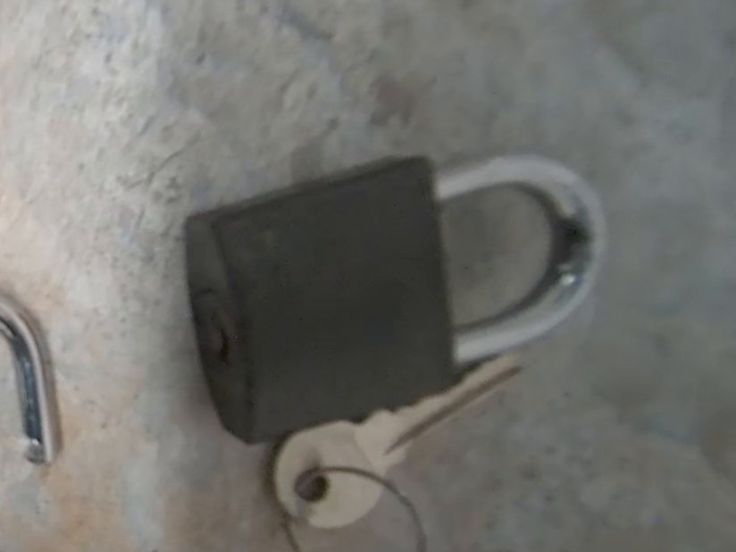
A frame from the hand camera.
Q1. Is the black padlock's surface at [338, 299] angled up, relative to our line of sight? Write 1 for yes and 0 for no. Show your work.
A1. Normal (right, down, forward): x=0.59, y=0.16, z=-0.79
Result: 0

